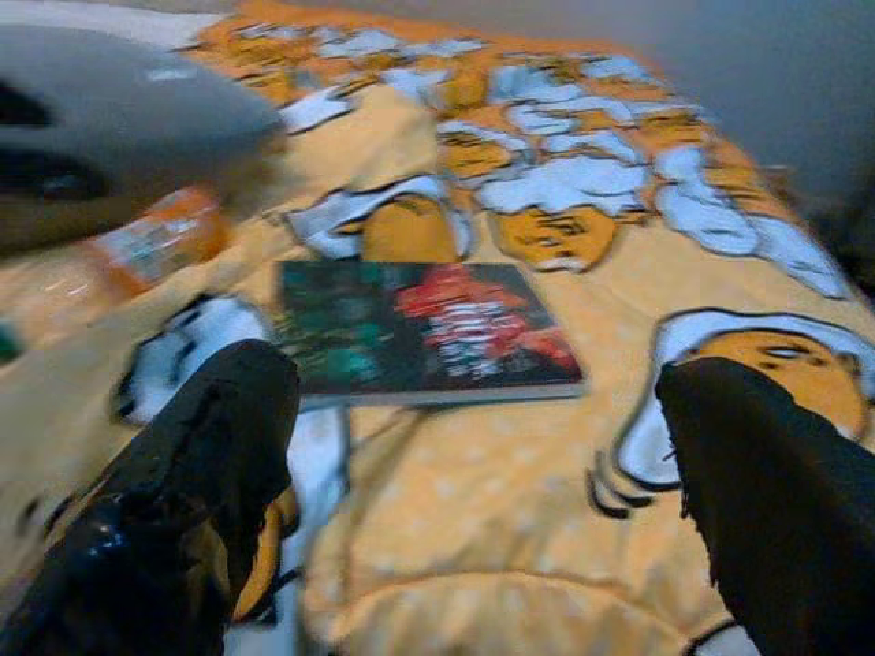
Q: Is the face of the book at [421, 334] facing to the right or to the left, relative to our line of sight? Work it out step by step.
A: Normal (right, down, forward): (0.16, -0.75, -0.64)
Result: To the right.
